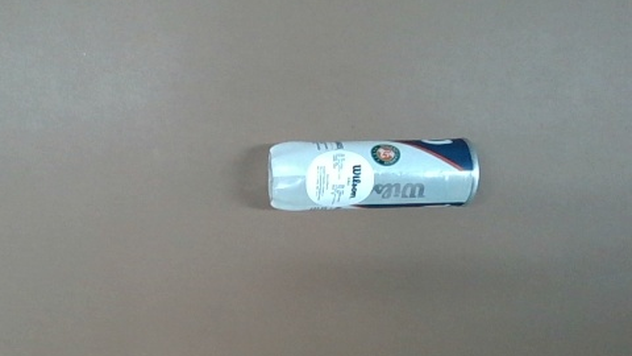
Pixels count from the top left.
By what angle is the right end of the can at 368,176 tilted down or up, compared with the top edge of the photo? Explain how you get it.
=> Ends: right 478,173; left 268,178
Result: 1 degree up
